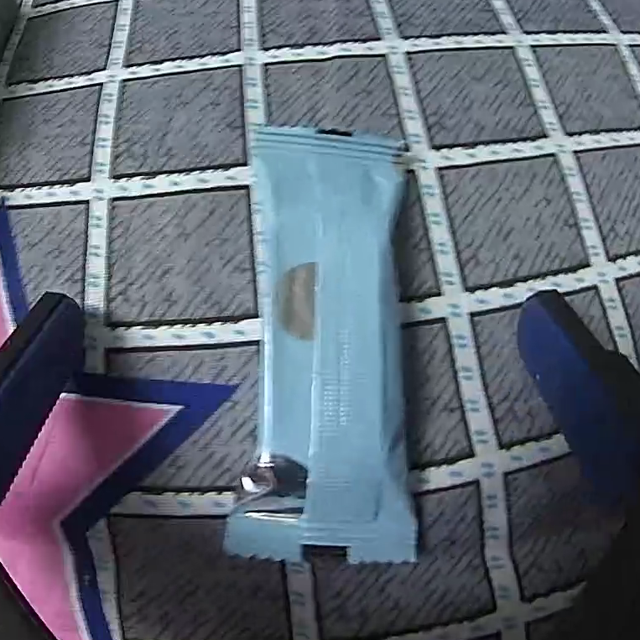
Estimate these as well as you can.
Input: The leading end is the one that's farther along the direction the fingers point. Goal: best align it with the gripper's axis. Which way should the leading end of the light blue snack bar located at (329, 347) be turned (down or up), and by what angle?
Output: turn it 41 degrees down
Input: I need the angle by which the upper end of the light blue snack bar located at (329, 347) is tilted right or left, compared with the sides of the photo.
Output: 0 degrees
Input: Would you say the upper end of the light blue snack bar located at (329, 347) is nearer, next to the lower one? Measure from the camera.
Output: no
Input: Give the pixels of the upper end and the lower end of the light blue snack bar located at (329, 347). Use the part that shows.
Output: (327, 127) and (326, 564)
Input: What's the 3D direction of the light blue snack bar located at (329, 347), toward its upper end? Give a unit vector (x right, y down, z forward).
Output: [0.00, -0.97, 0.25]
